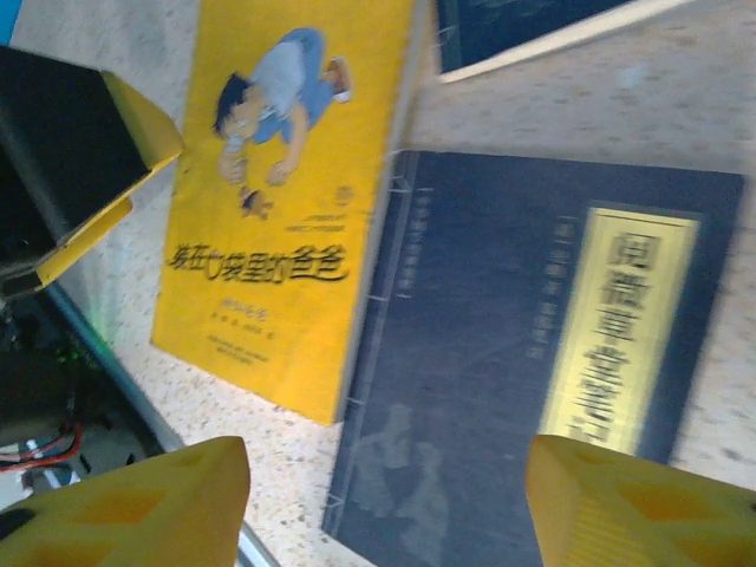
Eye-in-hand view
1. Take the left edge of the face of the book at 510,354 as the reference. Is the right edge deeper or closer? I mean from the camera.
closer
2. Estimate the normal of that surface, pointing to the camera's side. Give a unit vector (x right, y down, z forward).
x=-0.54, y=0.01, z=-0.84
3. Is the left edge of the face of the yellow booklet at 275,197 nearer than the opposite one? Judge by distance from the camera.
no
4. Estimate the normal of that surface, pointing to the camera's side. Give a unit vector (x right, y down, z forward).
x=-0.52, y=-0.01, z=-0.85
